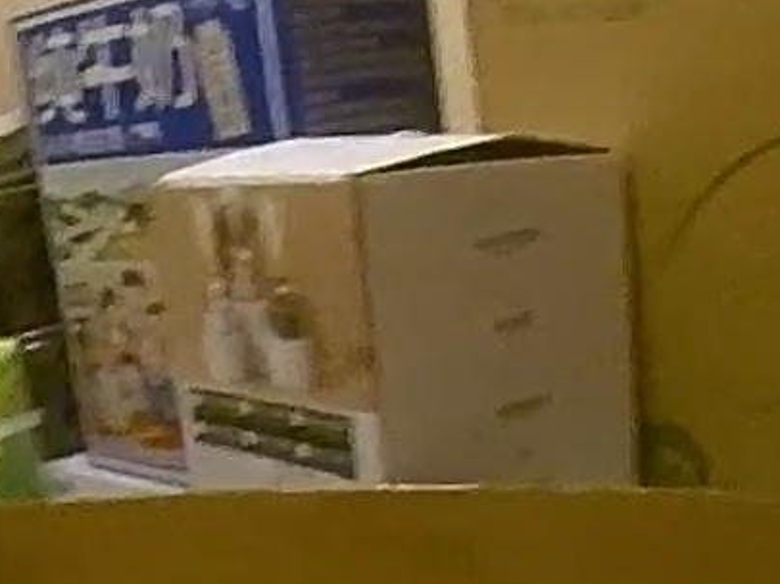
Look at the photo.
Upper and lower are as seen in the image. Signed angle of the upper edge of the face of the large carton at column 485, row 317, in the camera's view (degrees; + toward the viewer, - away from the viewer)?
6
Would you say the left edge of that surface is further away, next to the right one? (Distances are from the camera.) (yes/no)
no
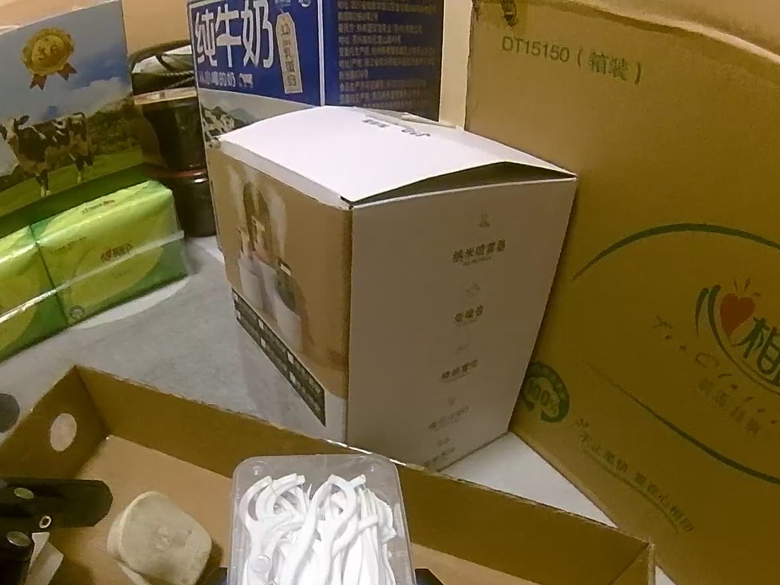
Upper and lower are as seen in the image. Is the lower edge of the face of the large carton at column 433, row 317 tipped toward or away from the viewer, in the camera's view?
away
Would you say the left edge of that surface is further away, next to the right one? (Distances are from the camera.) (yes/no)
no
